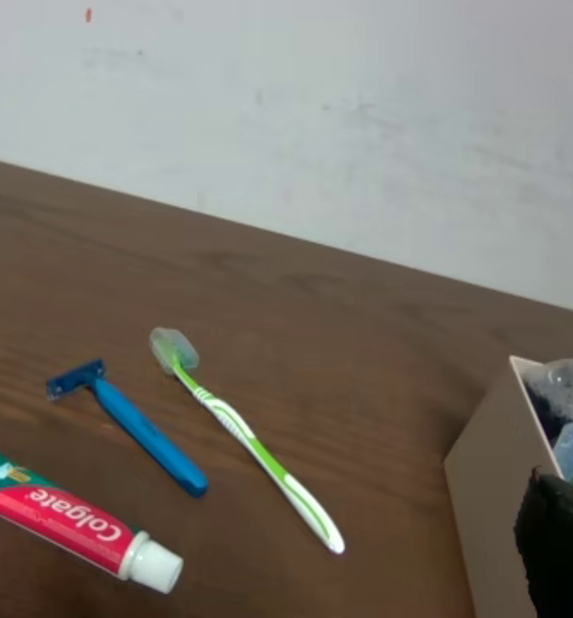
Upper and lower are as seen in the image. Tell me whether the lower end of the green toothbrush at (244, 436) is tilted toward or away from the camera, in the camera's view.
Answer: Toward the camera
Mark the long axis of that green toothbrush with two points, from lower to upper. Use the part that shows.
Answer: (345, 548) and (150, 332)
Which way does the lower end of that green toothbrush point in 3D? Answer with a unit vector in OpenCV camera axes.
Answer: x=0.65, y=0.54, z=-0.54
